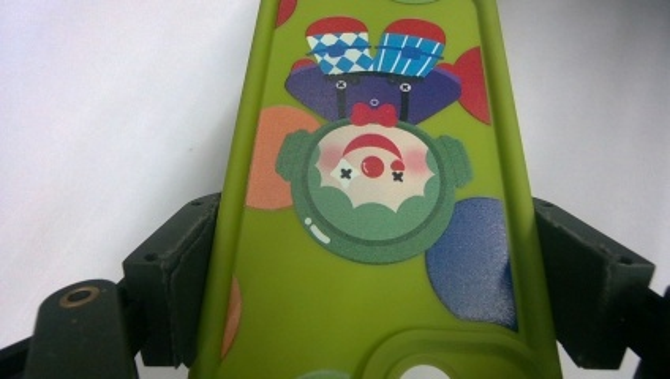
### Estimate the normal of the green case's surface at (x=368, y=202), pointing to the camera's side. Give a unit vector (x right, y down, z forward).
x=-0.02, y=-0.39, z=-0.92

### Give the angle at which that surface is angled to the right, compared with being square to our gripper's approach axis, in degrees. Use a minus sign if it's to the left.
-2

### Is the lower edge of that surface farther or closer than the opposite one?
closer

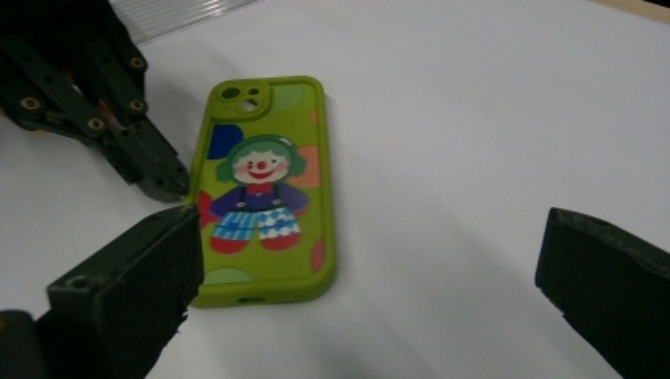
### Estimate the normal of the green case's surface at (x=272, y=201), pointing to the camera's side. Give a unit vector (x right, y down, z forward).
x=-0.02, y=-0.61, z=-0.79

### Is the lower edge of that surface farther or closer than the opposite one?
closer

